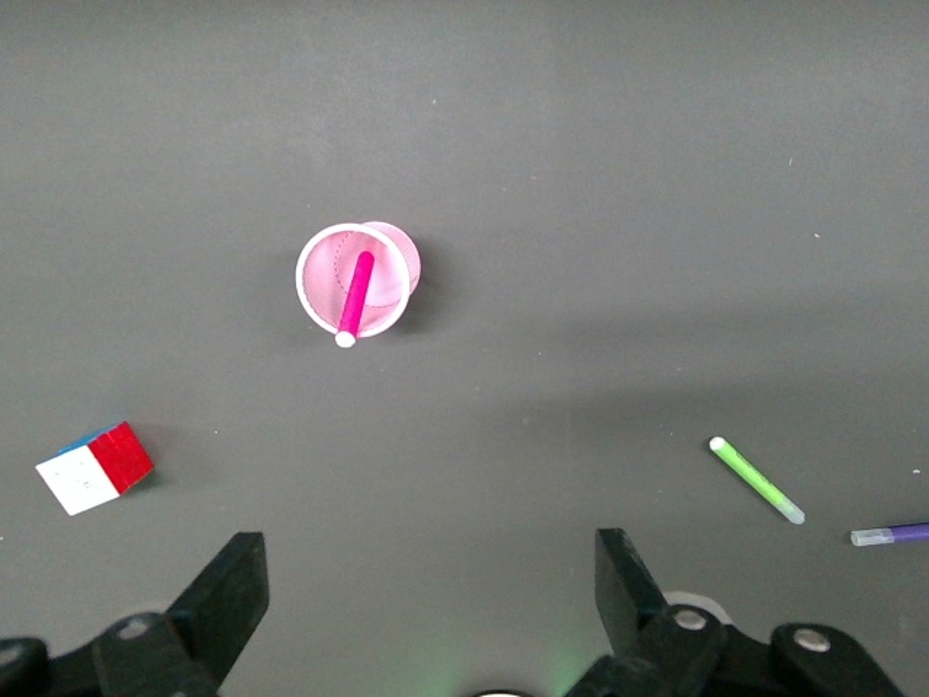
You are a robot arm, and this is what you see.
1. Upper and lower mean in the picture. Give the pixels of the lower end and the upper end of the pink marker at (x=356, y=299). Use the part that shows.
(x=343, y=347) and (x=368, y=251)
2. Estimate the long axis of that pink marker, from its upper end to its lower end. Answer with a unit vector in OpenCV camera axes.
x=-0.03, y=0.71, z=-0.70
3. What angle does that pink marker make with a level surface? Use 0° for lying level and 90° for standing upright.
60 degrees
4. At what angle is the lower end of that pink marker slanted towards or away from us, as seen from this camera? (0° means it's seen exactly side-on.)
towards by 48 degrees
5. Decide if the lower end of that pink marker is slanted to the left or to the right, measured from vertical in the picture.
left
